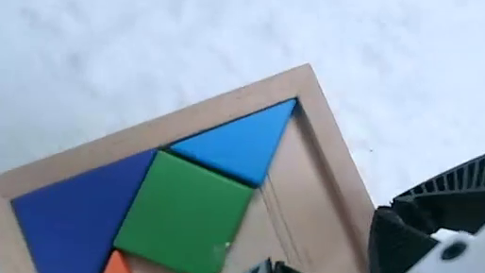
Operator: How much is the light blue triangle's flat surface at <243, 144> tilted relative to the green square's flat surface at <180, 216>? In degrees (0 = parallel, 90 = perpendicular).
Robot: 5°.
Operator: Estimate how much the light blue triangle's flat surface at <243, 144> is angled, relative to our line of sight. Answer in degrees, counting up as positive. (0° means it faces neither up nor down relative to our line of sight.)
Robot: 17
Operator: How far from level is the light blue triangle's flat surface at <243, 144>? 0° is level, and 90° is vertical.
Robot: 3°.
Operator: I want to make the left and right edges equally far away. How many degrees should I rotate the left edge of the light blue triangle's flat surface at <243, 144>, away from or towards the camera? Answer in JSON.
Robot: {"turn": "away", "degrees": 2}
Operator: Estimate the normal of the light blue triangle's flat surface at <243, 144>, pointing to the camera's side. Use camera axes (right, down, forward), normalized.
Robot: [0.03, -0.31, -0.95]
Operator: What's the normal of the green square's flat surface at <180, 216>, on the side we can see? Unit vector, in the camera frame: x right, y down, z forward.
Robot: [-0.01, -0.24, -0.97]
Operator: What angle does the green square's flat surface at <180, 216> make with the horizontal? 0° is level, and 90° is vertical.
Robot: 2°.
